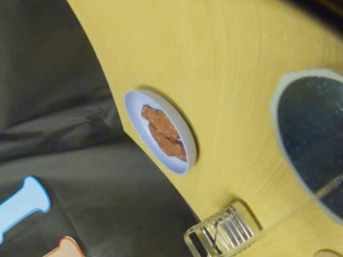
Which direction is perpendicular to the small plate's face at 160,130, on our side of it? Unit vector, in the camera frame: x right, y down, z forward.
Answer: [-0.83, 0.41, -0.39]
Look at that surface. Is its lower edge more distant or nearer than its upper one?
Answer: more distant
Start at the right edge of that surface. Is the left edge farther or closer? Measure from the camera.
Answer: farther
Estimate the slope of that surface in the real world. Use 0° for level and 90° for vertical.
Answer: 0°
